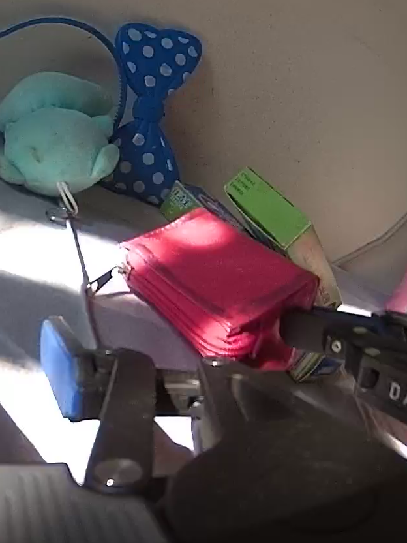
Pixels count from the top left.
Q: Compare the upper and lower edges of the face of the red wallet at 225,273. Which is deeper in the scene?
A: Upper
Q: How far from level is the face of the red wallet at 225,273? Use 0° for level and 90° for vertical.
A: 32 deg
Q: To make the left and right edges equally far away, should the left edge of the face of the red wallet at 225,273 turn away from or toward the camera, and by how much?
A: Turn it 3 deg away from the camera
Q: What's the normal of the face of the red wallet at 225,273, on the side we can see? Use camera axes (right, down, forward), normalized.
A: x=0.01, y=-0.80, z=-0.60
